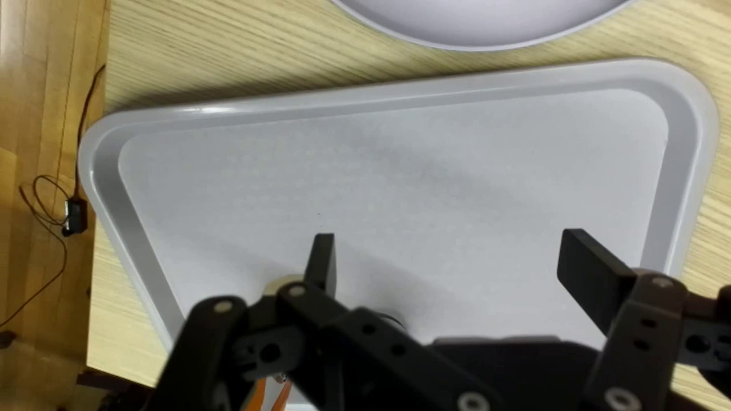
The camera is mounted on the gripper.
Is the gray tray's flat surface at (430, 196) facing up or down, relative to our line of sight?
Down.
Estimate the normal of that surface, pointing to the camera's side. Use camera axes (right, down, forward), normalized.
x=-0.11, y=0.50, z=-0.86
